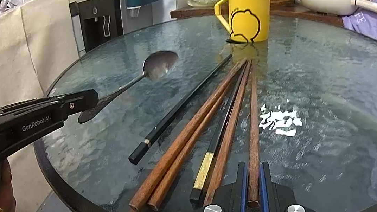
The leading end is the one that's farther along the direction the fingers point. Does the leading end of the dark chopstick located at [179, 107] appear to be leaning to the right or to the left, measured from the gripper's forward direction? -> To the right
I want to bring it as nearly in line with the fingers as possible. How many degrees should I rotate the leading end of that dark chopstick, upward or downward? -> Turn it 18° downward
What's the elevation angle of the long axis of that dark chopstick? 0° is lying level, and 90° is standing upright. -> 0°
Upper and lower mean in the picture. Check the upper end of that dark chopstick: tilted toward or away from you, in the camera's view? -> Away from me
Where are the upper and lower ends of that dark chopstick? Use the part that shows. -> [231, 55] and [130, 162]
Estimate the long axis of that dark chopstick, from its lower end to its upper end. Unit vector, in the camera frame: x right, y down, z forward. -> [0.46, -0.50, 0.73]
